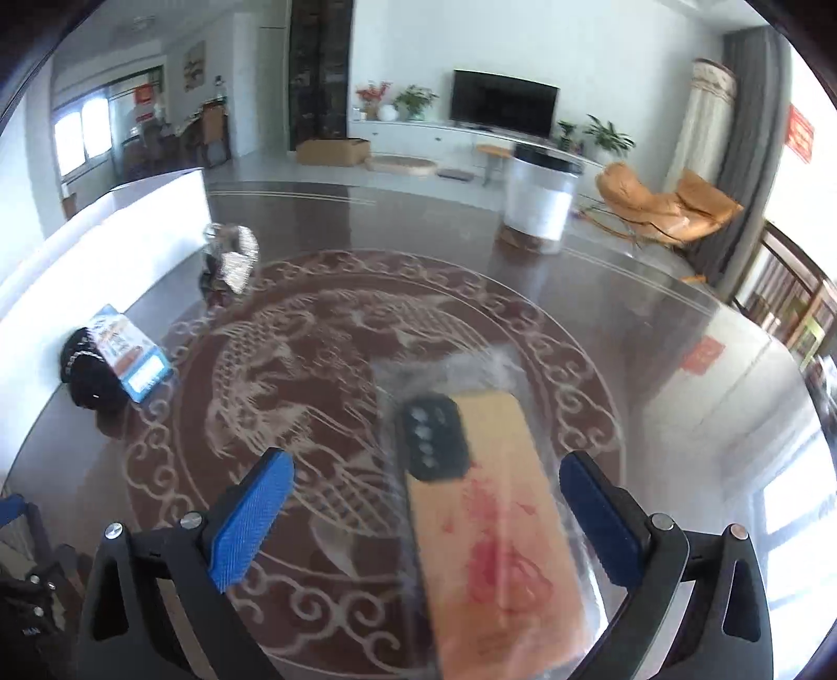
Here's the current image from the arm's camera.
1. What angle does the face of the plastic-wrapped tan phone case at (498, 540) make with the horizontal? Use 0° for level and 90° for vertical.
2 degrees
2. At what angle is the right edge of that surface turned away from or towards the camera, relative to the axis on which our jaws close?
2 degrees away
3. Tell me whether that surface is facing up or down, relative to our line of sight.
up
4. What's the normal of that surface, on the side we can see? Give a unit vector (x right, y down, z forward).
[0.03, -0.72, -0.69]
